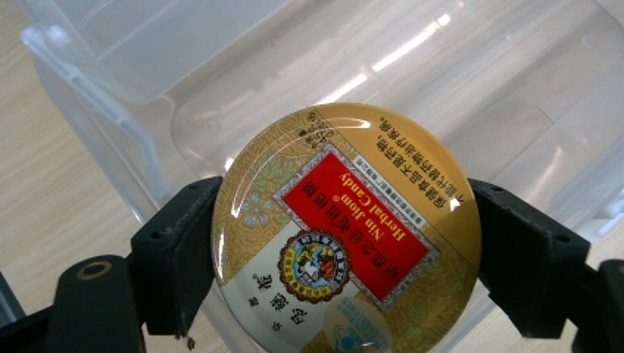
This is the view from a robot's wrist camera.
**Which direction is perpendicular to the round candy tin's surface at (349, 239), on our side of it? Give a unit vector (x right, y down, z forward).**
(0.01, -0.08, -1.00)

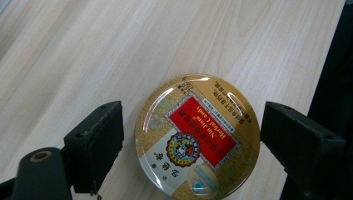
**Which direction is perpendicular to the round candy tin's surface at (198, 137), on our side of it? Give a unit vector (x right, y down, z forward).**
(0.08, -0.18, -0.98)

